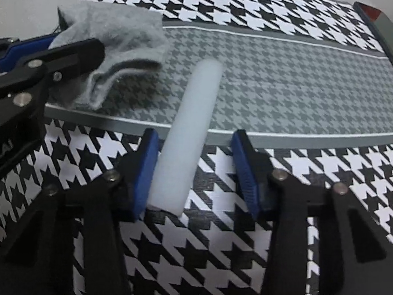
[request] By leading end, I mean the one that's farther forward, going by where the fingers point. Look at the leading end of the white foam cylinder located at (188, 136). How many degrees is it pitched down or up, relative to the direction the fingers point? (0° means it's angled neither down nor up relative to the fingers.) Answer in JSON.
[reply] {"direction": "up", "degrees": 37}
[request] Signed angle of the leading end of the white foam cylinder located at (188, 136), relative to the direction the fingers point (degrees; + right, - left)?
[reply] 19
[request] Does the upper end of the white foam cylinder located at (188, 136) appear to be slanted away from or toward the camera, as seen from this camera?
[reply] Away
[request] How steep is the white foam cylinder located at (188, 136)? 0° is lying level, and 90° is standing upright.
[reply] 2°
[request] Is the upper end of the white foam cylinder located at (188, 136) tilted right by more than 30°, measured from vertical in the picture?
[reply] No
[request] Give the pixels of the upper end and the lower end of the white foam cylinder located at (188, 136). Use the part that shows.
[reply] (212, 58) and (163, 213)
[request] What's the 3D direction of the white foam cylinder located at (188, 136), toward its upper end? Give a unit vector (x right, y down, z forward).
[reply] [0.26, -0.91, 0.34]
